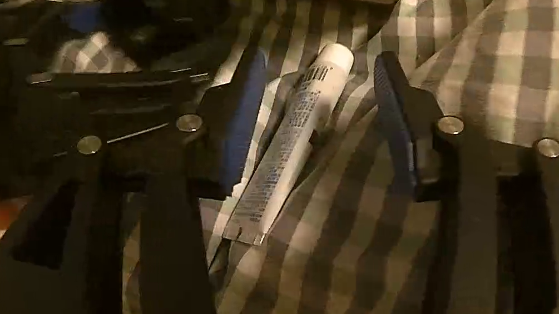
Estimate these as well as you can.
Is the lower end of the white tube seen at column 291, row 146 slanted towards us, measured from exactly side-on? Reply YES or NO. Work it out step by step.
Ends: lower column 239, row 244; upper column 340, row 44
Axis, upper to lower (right, down, forward): (-0.43, 0.85, -0.32)
Result: YES

